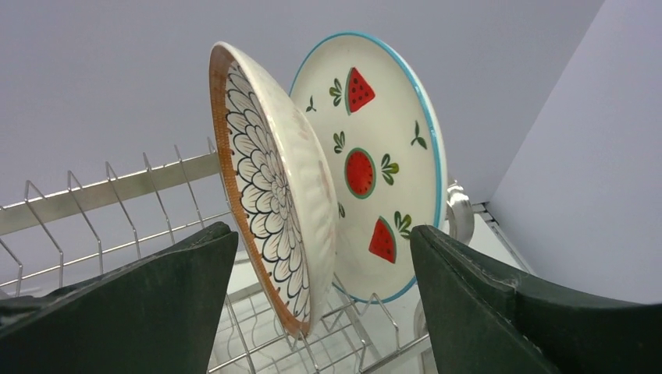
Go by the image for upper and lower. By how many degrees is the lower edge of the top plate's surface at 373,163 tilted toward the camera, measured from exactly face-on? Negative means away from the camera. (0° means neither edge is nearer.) -9
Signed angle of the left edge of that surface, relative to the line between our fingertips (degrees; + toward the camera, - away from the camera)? -59
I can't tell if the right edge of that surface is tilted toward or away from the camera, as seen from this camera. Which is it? toward
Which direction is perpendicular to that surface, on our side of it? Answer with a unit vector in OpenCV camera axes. (-0.85, 0.13, -0.51)
